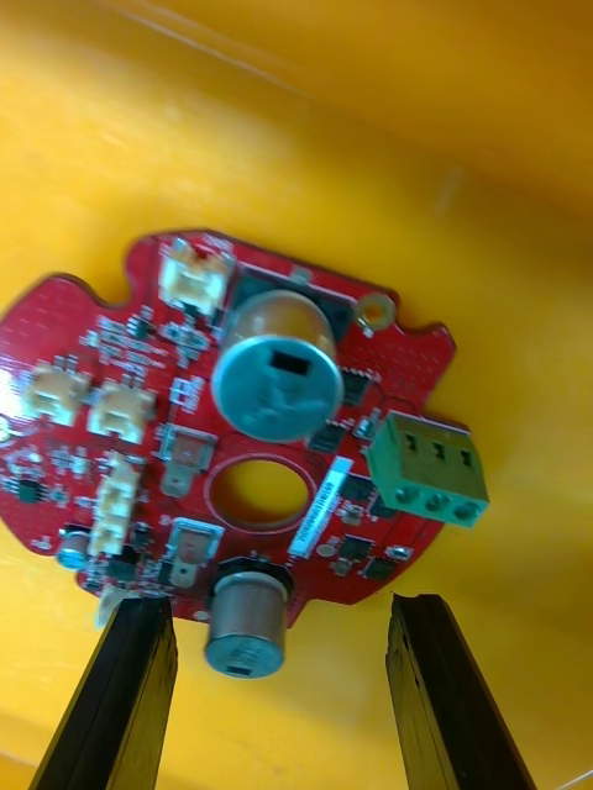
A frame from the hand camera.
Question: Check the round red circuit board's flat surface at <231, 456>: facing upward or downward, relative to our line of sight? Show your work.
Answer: Normal (right, down, forward): (0.01, 0.54, -0.84)
Result: Downward.

